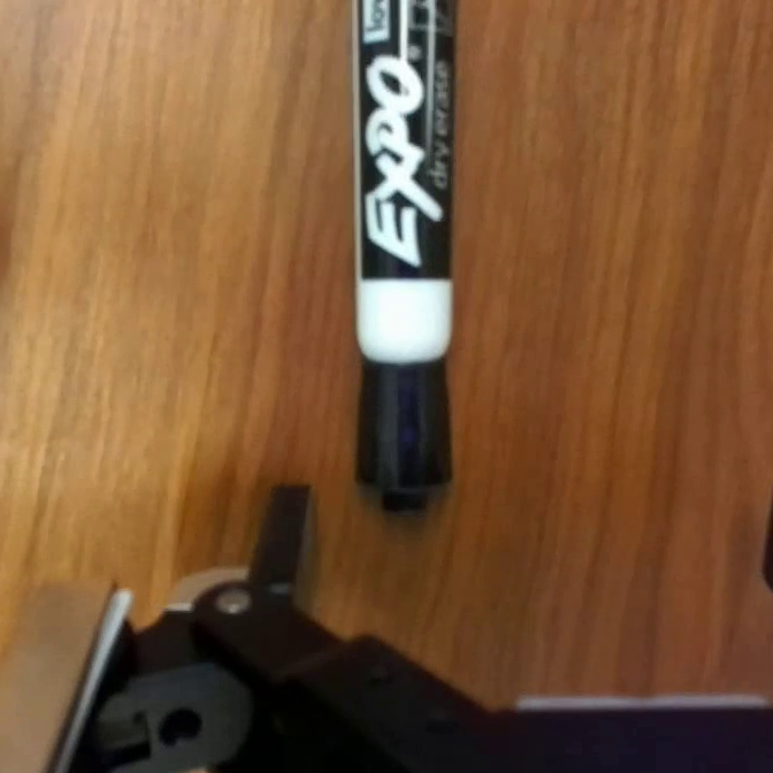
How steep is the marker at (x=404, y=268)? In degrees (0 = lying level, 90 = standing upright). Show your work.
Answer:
Ends: upper (x=409, y=0); lower (x=399, y=509)
Axis, lower to upper (right, down, forward): x=0.02, y=-0.99, z=-0.15
Up: x=0.14, y=0.14, z=-0.98
Result: 1 degree
